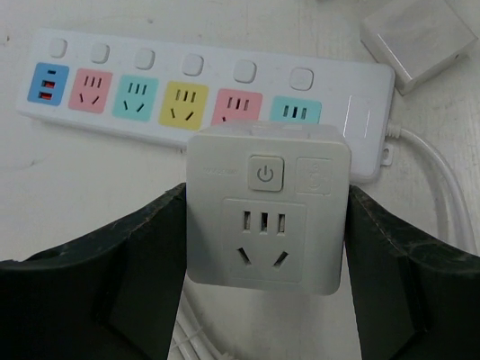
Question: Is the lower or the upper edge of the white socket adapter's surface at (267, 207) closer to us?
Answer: upper

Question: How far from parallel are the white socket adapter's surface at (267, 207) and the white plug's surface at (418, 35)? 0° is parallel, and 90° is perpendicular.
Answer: 17°

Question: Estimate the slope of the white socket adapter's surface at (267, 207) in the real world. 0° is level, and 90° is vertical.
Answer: 17°

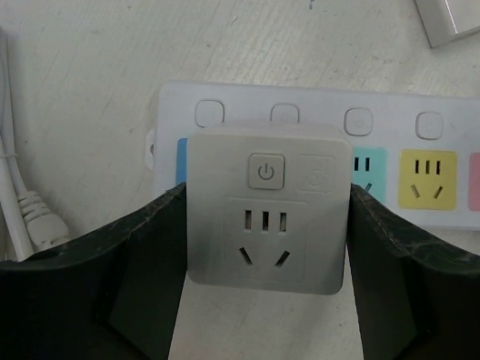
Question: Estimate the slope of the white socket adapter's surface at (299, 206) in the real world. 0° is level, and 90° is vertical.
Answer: 7°

